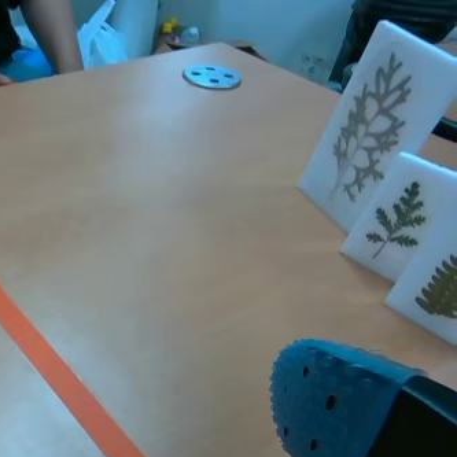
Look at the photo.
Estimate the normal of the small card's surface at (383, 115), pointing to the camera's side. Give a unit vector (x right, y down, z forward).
(-0.77, 0.01, -0.64)

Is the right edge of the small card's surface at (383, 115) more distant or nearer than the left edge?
Nearer

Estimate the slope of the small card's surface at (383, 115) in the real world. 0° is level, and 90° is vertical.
83 degrees

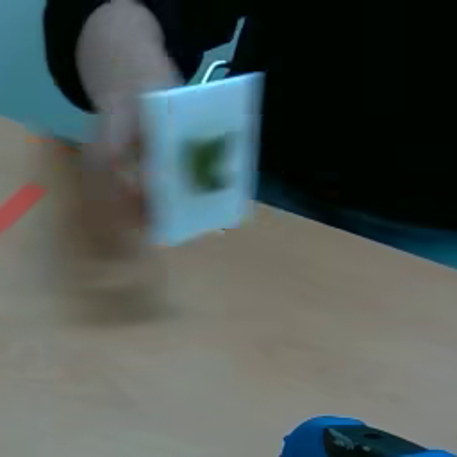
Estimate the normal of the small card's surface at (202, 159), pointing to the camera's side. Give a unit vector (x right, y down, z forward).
(0.62, 0.27, -0.74)

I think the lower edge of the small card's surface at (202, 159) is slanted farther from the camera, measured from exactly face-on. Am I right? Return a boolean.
True

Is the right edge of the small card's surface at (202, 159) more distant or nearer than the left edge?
More distant

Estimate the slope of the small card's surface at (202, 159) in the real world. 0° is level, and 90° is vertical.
72 degrees

